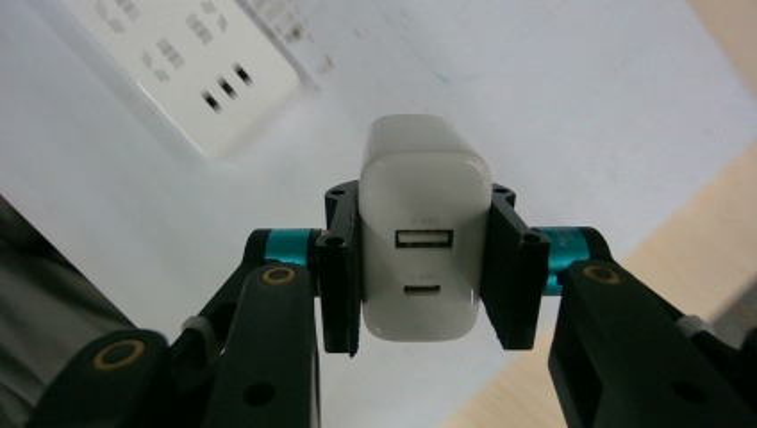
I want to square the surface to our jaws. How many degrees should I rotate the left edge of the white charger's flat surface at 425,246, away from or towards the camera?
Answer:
Turn it away from the camera by 1°.
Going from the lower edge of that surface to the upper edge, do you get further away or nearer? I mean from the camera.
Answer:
Nearer.
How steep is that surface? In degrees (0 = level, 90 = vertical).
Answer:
15°.
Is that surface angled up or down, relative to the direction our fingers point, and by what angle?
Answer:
0°.
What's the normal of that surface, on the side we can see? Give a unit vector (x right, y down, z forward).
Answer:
x=0.02, y=0.32, z=-0.95
